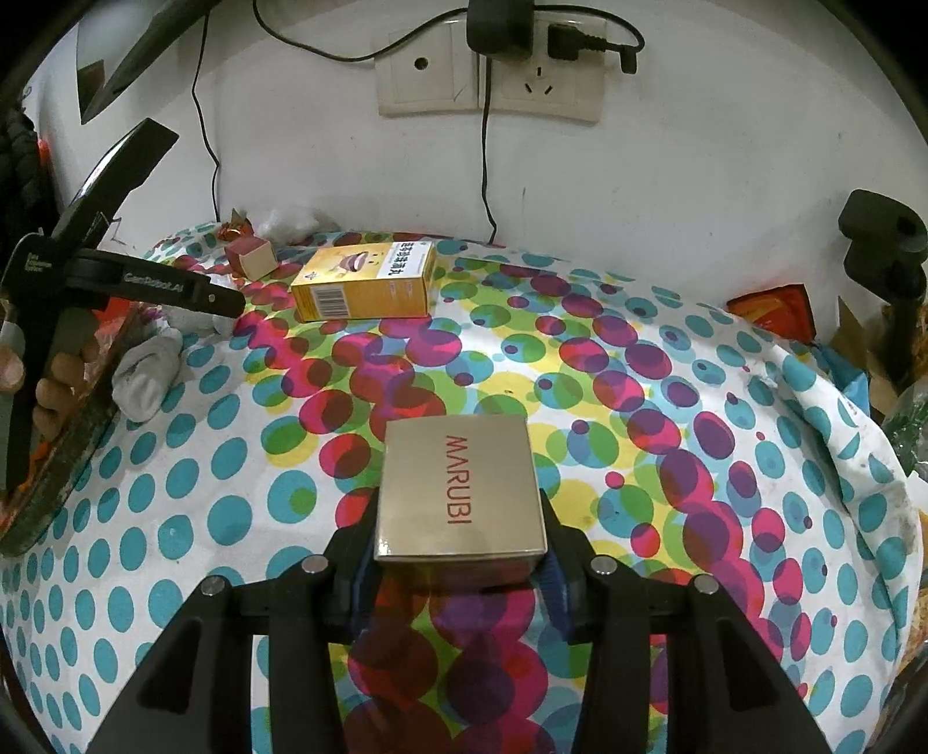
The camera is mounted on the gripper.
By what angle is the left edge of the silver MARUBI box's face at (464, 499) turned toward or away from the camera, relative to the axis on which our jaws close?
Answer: away by 3 deg
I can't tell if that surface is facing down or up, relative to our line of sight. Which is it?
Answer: up
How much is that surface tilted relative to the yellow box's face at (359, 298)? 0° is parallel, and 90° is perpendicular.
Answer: 90 deg
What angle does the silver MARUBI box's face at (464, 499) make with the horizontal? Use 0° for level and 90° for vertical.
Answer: 2 deg
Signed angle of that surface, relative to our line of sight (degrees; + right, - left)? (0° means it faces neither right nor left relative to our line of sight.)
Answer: -2
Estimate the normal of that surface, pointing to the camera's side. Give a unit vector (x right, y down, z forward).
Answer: [-0.04, -0.69, -0.73]
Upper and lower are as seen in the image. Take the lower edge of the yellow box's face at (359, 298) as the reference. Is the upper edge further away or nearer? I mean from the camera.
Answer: nearer
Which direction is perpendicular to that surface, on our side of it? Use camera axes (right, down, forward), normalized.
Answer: [-0.05, 0.73, -0.69]
